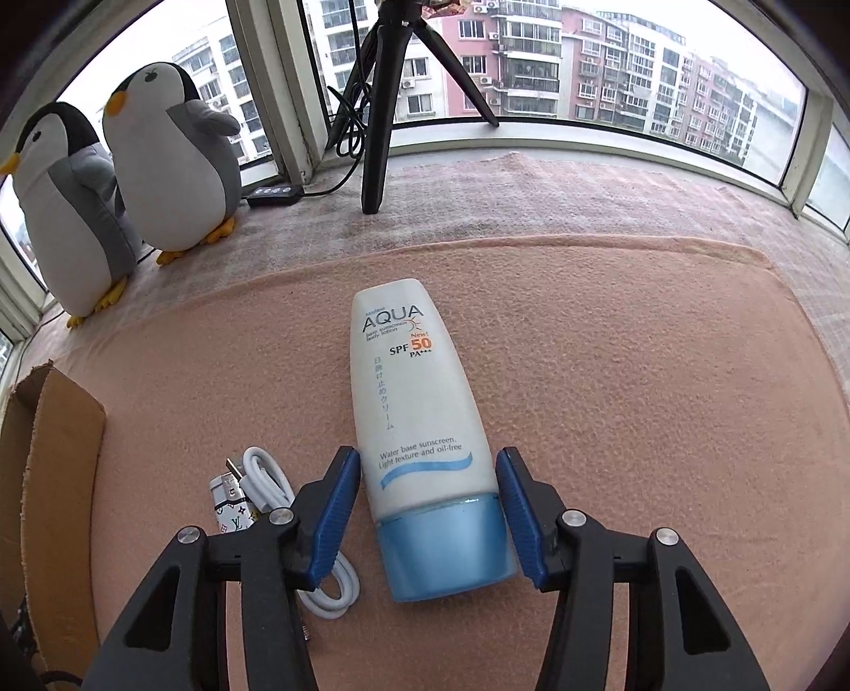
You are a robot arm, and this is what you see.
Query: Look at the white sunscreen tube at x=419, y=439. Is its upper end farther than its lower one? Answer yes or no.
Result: Yes
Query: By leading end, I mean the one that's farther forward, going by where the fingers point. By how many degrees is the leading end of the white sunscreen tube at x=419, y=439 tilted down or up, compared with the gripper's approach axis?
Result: 41° up
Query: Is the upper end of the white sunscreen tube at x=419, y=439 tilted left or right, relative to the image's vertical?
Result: Left
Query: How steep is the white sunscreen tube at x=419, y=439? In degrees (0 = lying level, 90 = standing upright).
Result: 2°
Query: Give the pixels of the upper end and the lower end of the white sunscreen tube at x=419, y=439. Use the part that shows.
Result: x=387, y=282 and x=453, y=593
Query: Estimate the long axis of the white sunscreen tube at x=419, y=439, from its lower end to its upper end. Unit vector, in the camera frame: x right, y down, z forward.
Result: [-0.20, -0.77, 0.61]
